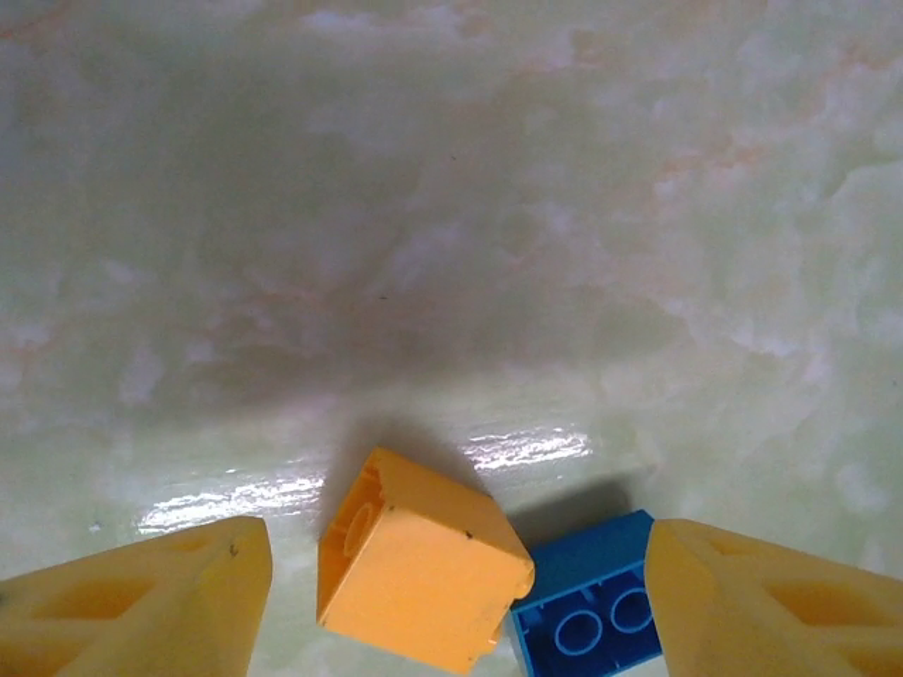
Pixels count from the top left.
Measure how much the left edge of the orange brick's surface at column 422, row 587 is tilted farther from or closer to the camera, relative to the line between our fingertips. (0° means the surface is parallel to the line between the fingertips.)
closer to the camera by 14 deg

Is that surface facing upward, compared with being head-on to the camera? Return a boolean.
false

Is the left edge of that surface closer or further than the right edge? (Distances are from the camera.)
closer

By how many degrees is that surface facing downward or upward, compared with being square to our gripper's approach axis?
upward by 19 deg

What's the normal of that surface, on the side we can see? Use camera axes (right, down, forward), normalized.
(0.22, 0.17, -0.96)

